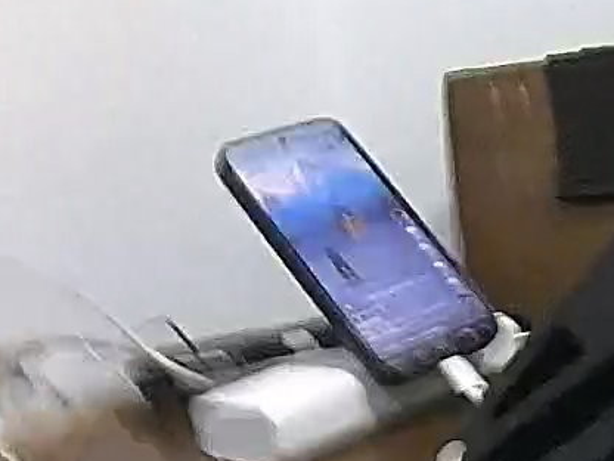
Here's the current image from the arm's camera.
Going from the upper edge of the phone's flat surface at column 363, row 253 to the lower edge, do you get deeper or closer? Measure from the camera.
Closer.
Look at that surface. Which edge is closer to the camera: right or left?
Left.
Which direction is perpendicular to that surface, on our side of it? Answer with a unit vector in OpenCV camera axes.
[0.25, -0.65, -0.72]
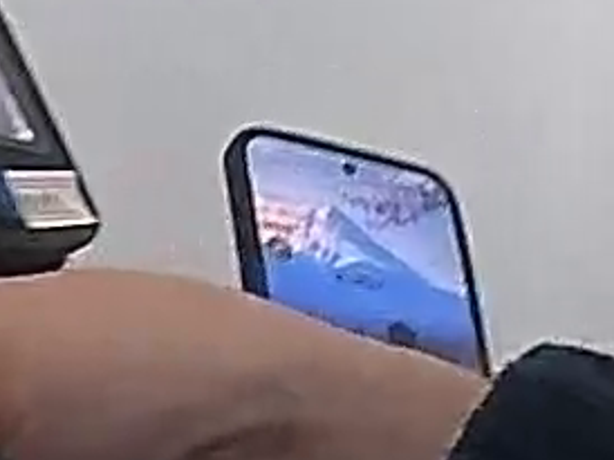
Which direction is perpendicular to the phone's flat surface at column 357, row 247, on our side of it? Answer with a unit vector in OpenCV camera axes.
[0.43, -0.53, -0.73]
